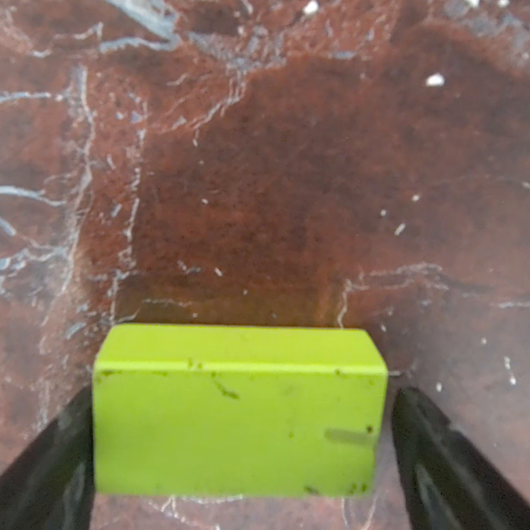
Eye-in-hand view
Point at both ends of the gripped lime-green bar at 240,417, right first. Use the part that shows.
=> 394,423 and 87,410
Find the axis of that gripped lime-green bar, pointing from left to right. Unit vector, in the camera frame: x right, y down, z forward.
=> [0.99, 0.05, 0.12]
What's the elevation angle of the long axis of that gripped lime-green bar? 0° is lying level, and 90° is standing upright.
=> 0 deg.
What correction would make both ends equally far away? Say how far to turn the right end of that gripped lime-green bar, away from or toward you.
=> Turn it toward me by 5 deg.
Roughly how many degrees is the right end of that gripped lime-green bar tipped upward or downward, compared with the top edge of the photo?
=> Down by 2 deg.
